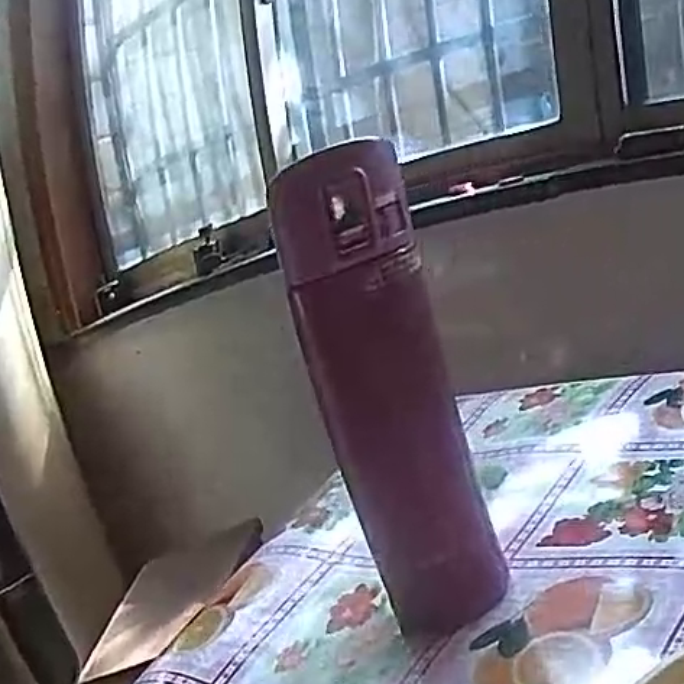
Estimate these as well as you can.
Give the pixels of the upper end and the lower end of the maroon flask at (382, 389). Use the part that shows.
(326, 149) and (463, 625)

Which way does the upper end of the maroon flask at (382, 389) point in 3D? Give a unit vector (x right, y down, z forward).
(-0.31, -0.93, -0.20)

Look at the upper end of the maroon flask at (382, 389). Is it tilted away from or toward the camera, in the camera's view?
Toward.

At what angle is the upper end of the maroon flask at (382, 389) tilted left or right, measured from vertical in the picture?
Left by 16 degrees.

